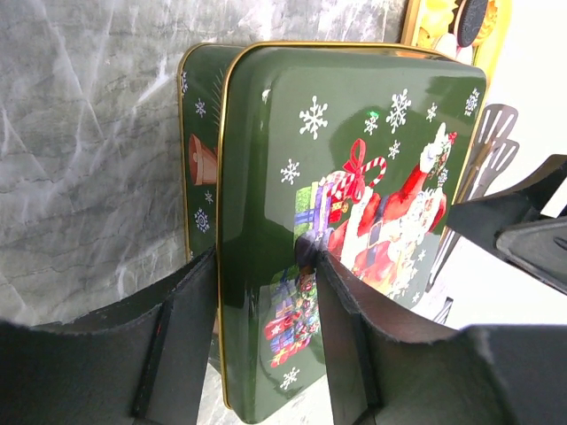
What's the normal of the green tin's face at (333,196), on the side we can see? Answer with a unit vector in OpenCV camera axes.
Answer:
[0.64, 0.35, -0.68]
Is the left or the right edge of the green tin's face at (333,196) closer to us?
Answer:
left
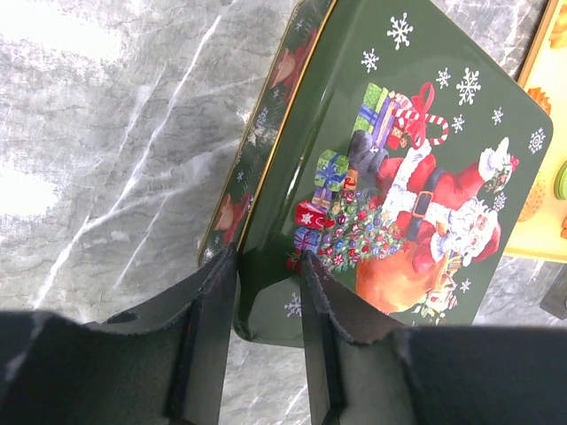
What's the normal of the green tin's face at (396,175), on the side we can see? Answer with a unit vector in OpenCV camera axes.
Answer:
[0.44, 0.24, -0.86]
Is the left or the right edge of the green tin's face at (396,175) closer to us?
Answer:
left
